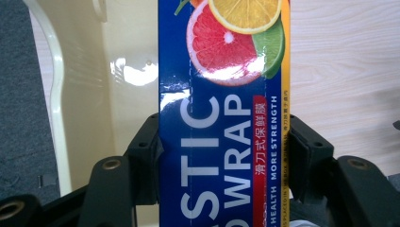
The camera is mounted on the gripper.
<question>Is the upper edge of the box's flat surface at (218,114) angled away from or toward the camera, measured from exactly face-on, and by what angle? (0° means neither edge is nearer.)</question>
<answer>toward by 1 degree</answer>
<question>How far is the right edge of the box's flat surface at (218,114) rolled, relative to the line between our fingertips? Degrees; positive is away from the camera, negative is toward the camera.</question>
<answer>2</answer>
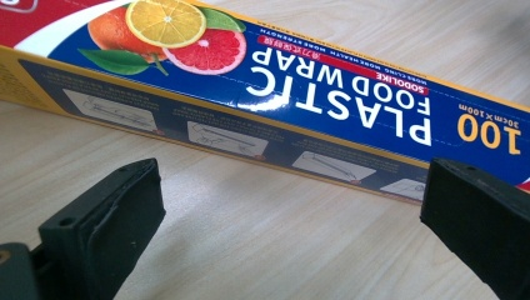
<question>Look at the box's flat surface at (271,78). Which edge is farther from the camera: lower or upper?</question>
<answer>upper</answer>
